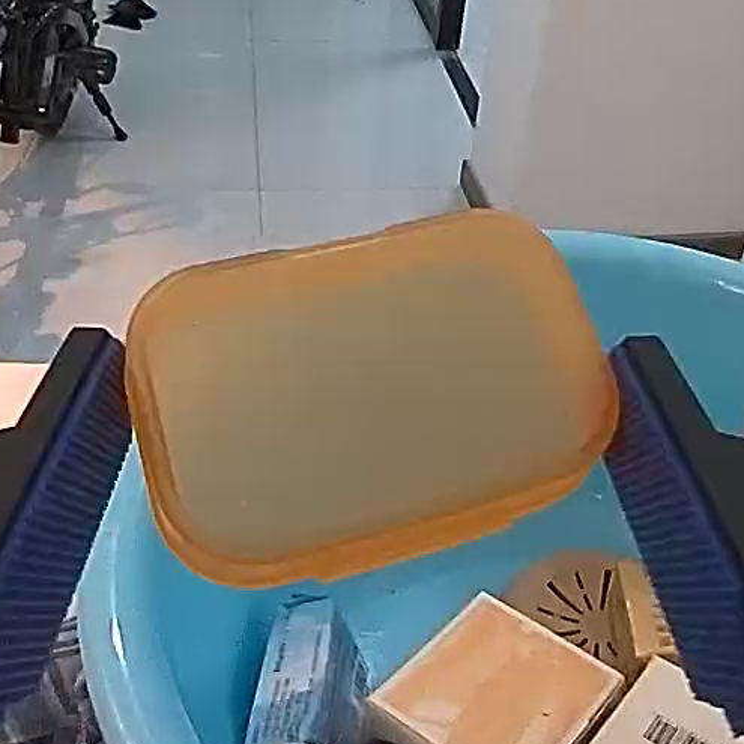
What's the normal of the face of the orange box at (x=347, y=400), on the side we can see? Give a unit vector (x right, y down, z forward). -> [0.16, -0.30, -0.94]
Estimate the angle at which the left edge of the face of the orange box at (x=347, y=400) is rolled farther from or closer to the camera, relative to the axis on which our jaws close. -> 8 deg closer to the camera
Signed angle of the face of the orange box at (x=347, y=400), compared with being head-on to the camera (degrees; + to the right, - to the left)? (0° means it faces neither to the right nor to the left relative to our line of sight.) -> 8
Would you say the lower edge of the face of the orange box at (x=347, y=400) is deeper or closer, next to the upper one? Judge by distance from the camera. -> Closer
